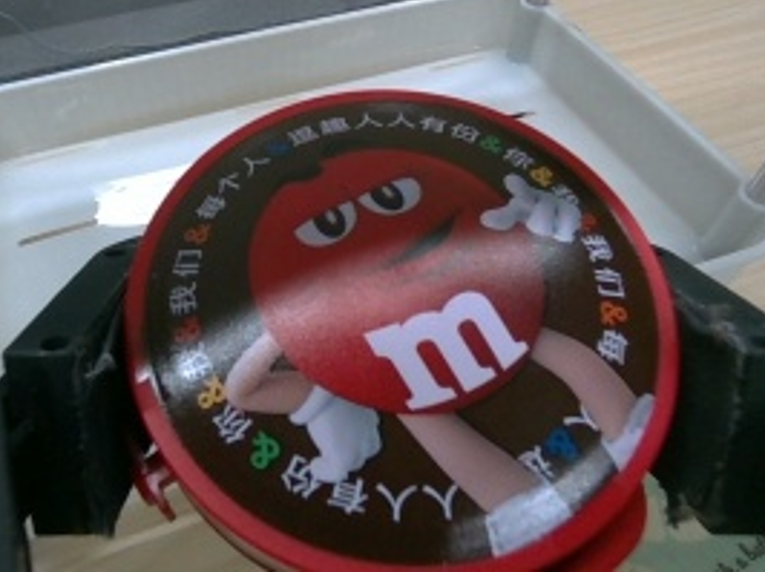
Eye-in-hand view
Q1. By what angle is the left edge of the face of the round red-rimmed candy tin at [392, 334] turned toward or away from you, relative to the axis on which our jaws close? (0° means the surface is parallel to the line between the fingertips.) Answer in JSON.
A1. {"direction": "away", "degrees": 1}

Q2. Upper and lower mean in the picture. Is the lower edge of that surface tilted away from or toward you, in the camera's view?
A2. toward

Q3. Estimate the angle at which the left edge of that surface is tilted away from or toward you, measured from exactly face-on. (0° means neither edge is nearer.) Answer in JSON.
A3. {"direction": "toward", "degrees": 5}

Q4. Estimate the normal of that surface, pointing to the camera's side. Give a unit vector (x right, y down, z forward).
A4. x=0.07, y=-0.47, z=-0.88

